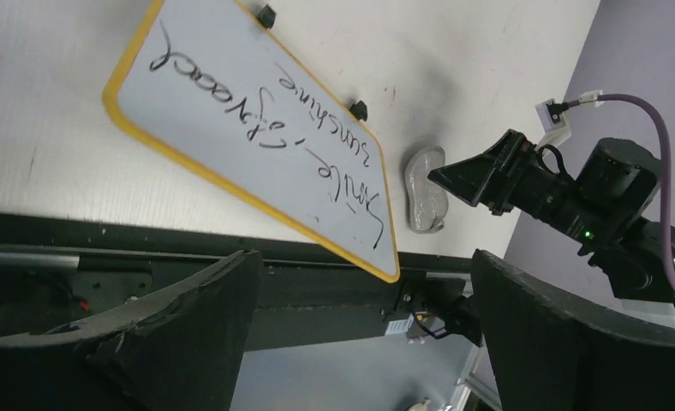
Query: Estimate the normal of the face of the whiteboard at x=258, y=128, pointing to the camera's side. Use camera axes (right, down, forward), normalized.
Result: (0.77, -0.40, -0.50)
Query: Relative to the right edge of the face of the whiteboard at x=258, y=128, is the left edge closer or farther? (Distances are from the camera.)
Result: closer
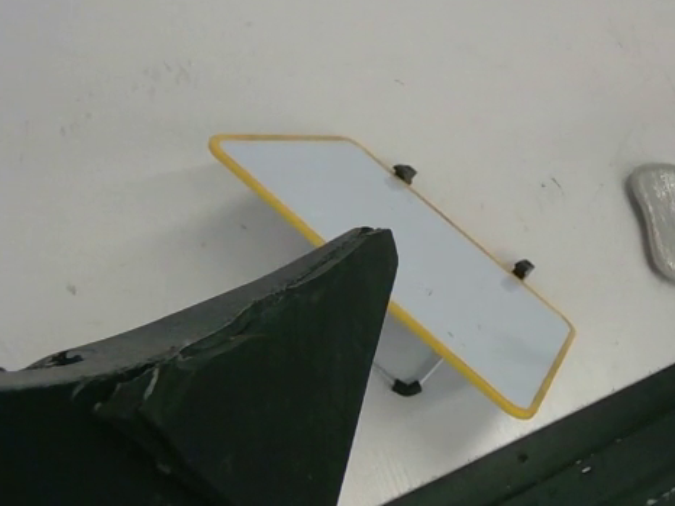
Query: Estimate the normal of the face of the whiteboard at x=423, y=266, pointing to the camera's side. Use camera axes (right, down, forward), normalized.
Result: (0.50, -0.75, -0.43)
